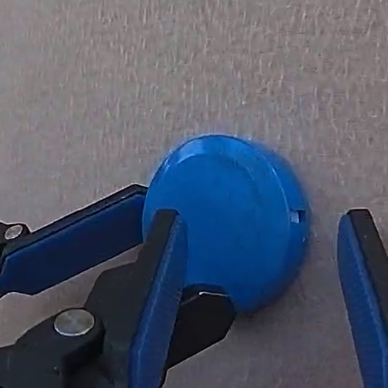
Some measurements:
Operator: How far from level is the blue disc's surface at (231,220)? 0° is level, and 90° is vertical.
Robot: 7 degrees
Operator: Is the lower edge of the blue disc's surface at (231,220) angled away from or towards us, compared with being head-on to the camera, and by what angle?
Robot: away from us by 4 degrees
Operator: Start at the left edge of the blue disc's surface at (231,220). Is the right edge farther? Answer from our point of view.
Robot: no
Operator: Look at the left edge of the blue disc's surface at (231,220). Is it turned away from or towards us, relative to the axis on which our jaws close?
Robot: away from us
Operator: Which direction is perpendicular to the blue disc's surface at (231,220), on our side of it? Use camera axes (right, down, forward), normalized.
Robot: x=-0.52, y=0.01, z=-0.85
